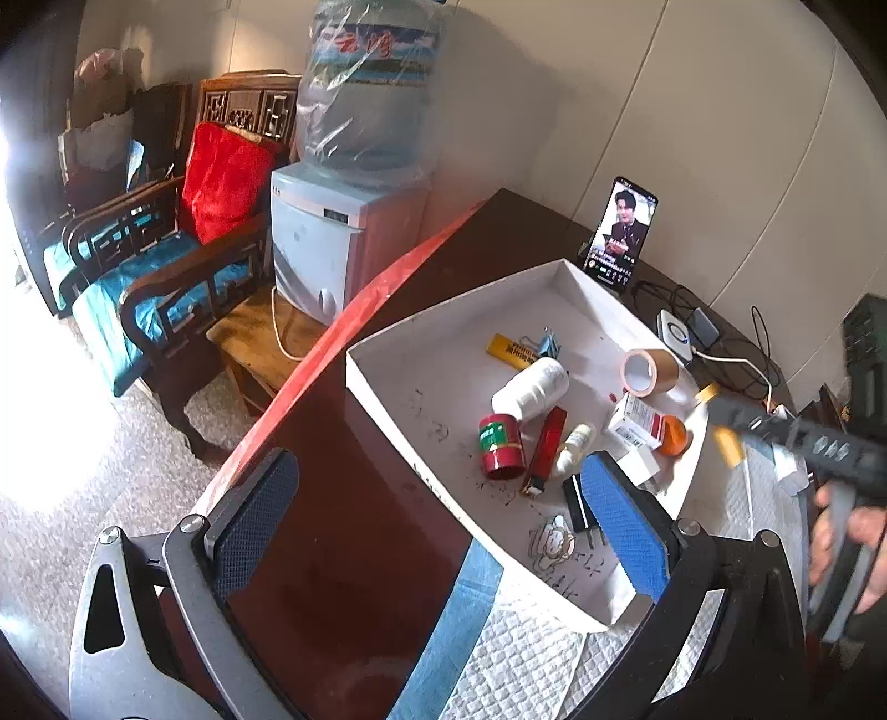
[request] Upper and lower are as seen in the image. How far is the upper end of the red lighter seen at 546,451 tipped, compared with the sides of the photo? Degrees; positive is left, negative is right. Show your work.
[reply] Ends: upper 559,407; lower 531,495
Result: -18
